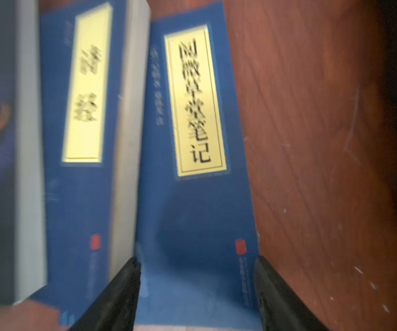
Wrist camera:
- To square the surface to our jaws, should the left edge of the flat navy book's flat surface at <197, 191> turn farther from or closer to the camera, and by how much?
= turn it closer to the camera by 7°
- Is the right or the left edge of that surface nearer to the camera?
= right
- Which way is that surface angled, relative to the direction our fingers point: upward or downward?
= up
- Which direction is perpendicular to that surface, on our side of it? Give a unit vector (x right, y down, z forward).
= [-0.14, -0.08, -0.99]
